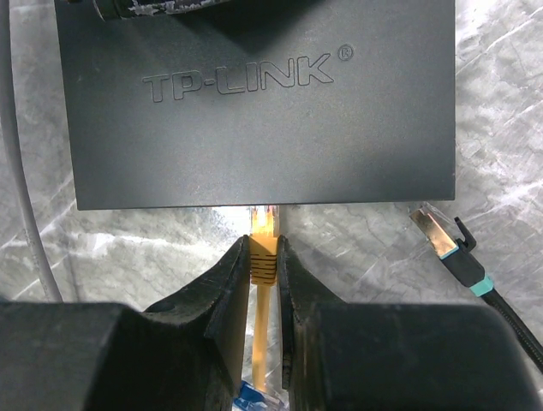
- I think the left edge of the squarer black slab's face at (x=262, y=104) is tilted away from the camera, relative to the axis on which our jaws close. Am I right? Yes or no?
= yes
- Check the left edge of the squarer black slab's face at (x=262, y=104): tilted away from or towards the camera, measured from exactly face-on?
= away from the camera
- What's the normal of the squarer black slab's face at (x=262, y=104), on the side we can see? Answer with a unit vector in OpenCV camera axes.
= [-0.21, 0.11, -0.97]
